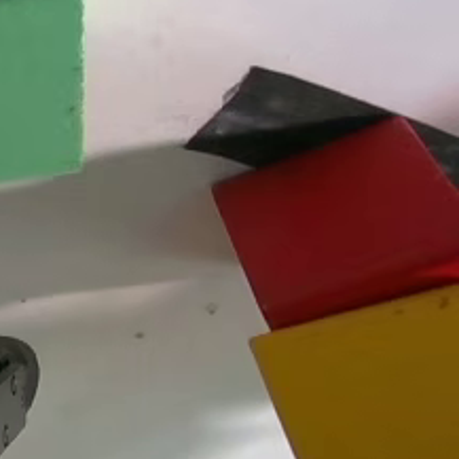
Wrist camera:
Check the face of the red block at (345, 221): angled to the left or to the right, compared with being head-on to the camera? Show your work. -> Normal (right, down, forward): x=-0.32, y=-0.57, z=-0.76
Result: left
